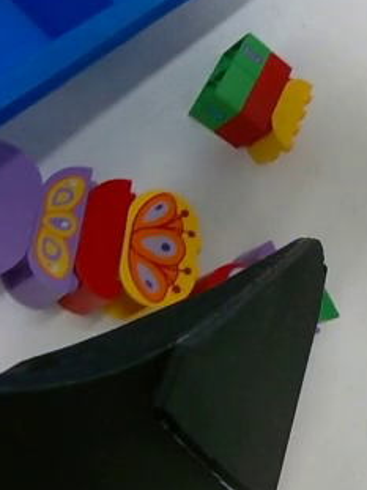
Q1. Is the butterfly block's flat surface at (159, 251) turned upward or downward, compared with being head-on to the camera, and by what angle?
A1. up by 18 deg

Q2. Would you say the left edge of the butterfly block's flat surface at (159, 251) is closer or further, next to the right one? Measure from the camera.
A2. closer

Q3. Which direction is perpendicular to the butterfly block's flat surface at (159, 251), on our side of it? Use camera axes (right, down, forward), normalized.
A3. (0.48, -0.28, -0.83)

